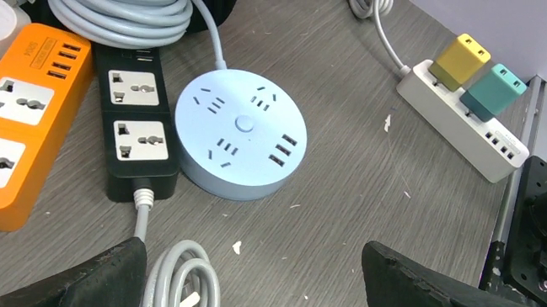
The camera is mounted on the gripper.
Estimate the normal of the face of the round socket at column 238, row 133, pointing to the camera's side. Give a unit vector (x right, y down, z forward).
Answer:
x=0.37, y=-0.50, z=-0.79
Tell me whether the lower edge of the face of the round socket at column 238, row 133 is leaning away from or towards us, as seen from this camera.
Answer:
towards us
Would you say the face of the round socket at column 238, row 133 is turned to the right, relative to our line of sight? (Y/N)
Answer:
Y
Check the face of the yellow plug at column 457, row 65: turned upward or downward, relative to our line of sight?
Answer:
downward
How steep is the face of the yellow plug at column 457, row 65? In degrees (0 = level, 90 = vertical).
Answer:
88°
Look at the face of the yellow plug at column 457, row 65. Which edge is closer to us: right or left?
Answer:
the right edge
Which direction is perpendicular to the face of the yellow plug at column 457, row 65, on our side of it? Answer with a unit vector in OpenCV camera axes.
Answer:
x=-0.66, y=0.39, z=-0.64
